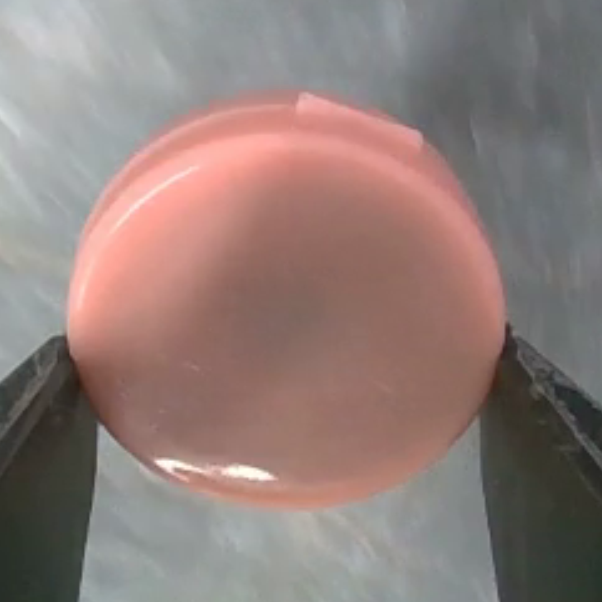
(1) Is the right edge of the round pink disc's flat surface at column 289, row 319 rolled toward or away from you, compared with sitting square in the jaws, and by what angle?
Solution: 2° toward me.
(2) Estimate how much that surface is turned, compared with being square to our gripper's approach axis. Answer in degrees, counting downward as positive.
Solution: -31
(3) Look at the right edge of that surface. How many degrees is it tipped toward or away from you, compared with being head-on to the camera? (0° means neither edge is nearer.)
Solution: 3° toward me.
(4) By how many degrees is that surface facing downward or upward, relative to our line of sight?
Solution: 24° downward.
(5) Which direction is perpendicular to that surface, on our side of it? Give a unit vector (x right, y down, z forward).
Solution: x=-0.04, y=0.39, z=-0.92
